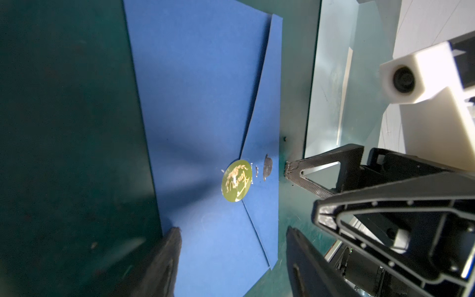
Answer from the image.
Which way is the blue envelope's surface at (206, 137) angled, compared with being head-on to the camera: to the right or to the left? right
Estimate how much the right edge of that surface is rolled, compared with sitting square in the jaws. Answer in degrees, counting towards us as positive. -41
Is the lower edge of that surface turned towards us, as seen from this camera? nope
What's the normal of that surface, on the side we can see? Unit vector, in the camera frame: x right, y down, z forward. (0.67, 0.17, -0.72)
